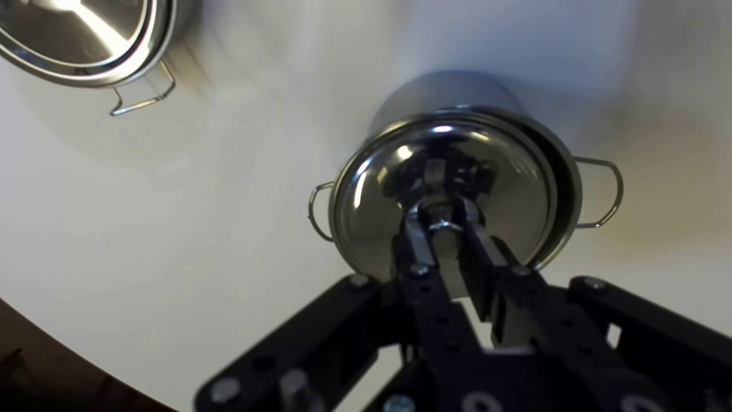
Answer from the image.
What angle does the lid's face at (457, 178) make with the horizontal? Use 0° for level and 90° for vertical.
5°

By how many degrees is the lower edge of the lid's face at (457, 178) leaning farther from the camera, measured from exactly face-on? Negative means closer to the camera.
25

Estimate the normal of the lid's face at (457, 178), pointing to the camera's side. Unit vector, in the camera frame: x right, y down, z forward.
(-0.06, 0.47, -0.88)

